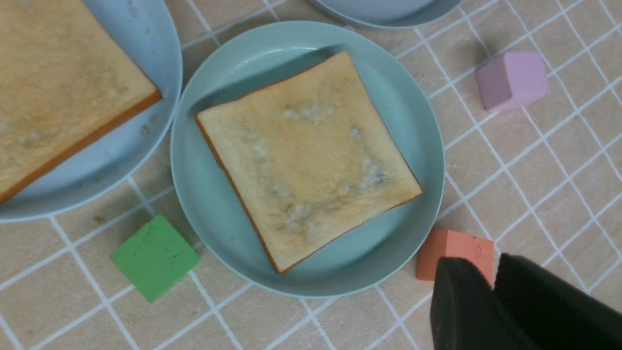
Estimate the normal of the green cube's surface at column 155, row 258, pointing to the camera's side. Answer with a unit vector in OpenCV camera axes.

[0.27, -0.20, -0.94]

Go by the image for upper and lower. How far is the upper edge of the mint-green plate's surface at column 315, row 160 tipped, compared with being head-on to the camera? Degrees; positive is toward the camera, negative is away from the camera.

-14

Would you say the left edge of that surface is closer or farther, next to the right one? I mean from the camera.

Closer

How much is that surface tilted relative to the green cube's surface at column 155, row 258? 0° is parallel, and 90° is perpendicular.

1°

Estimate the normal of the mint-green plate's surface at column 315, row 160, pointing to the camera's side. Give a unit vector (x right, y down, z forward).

[0.25, -0.21, -0.95]

